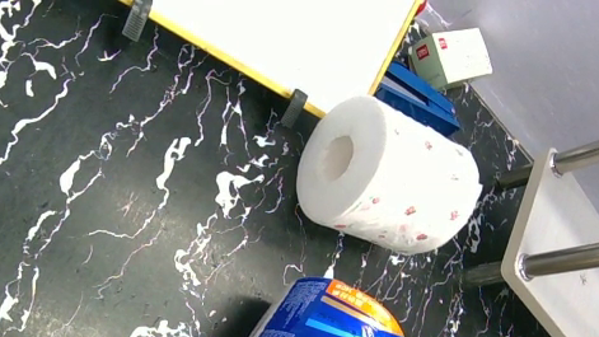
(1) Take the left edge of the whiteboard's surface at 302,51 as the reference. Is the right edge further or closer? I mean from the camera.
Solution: further
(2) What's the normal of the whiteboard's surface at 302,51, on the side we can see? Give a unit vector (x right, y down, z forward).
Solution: x=0.50, y=0.17, z=-0.85
